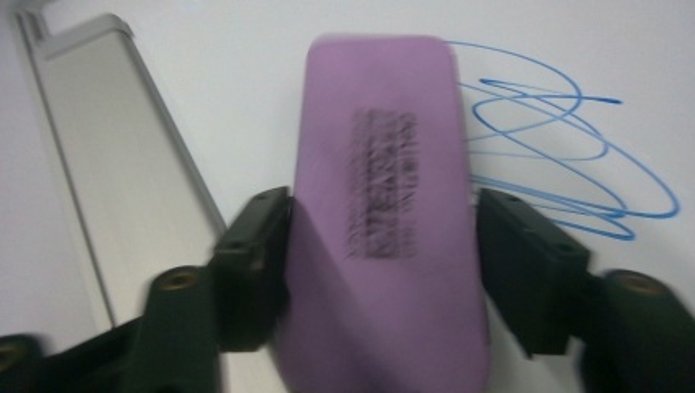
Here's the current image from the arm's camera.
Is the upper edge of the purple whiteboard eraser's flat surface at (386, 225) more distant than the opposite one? Yes.
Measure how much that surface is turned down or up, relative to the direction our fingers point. Up by 38 deg.
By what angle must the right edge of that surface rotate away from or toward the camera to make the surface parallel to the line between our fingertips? Turn it away from the camera by 3 deg.
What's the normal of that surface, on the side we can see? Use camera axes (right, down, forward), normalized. [-0.04, -0.34, -0.94]
